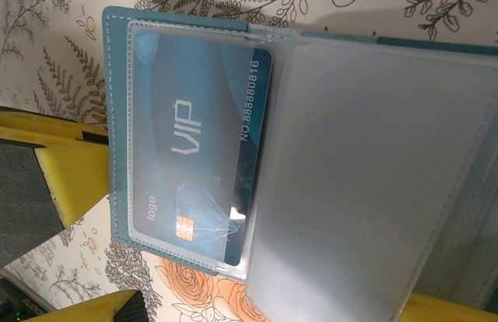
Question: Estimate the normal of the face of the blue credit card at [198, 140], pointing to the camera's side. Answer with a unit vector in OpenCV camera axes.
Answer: [-0.40, 0.24, -0.88]

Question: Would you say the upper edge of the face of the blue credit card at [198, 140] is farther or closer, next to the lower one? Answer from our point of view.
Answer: closer

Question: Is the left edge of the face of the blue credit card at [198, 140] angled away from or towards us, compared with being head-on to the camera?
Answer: away

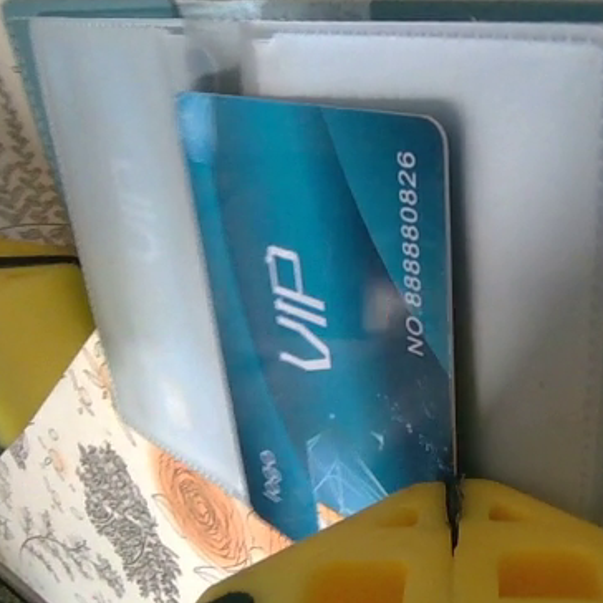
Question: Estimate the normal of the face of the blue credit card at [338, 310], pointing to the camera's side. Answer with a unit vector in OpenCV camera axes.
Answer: [-0.74, 0.34, -0.58]

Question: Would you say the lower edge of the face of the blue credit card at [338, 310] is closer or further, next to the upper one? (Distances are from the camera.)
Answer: further

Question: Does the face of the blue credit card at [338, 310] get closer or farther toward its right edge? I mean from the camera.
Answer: closer

